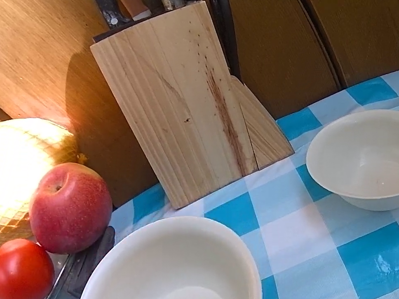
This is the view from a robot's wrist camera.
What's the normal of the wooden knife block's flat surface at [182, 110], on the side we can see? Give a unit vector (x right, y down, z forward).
[0.04, 0.48, -0.88]
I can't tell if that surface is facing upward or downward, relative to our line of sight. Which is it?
Downward
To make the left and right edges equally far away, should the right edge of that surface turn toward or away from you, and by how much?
0°
